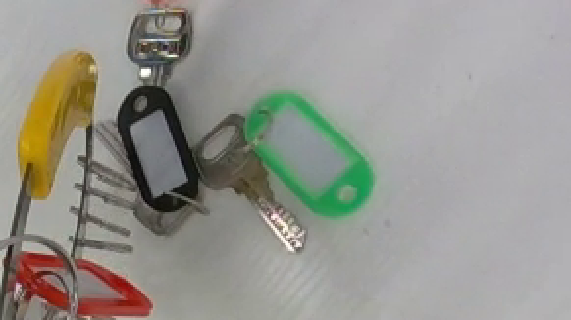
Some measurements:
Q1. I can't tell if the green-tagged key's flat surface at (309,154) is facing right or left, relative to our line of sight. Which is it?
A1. Left.

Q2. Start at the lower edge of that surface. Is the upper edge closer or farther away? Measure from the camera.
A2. Farther away.

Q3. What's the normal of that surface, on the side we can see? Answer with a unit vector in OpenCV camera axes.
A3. x=-0.24, y=-0.22, z=-0.95

